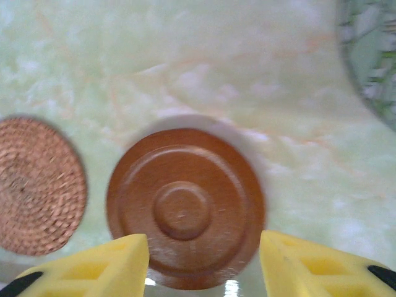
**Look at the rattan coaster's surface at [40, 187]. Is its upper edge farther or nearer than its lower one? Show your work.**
Normal (right, down, forward): [-0.16, 0.09, -0.98]
Result: Nearer.

